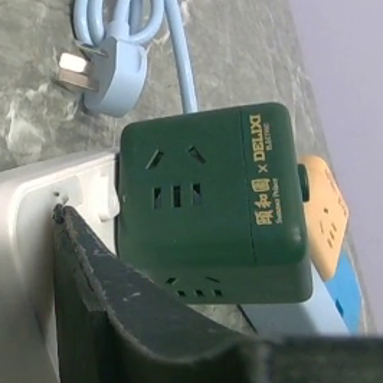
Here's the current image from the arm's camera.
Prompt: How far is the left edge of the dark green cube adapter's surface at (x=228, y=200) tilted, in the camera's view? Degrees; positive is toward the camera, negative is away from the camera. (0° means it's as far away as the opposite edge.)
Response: -5

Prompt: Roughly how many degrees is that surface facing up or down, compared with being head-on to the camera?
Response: Up by 16°.

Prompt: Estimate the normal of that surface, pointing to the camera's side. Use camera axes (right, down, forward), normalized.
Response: x=-0.13, y=-0.30, z=-0.95

